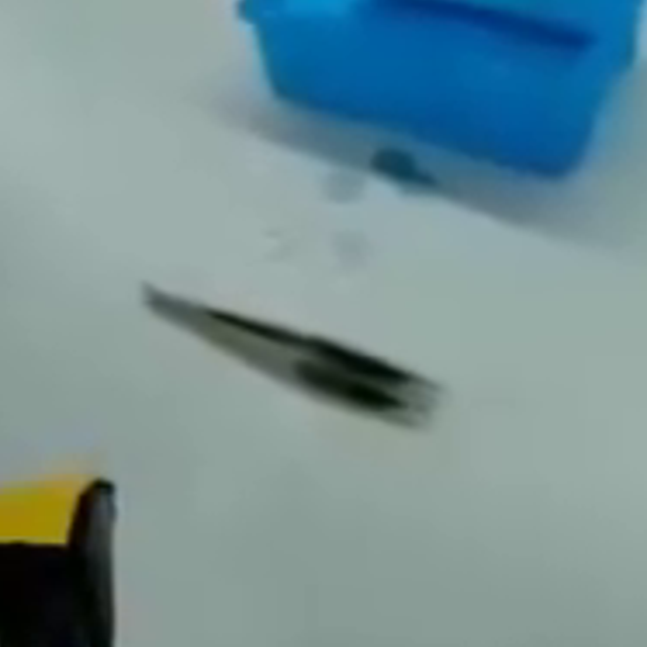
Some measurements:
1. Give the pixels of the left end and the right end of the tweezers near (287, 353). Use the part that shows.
(142, 294) and (434, 405)
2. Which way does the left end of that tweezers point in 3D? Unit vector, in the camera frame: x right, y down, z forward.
(-0.87, -0.29, 0.39)
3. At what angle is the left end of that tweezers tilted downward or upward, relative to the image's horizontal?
up by 21°
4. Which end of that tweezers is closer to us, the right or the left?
right
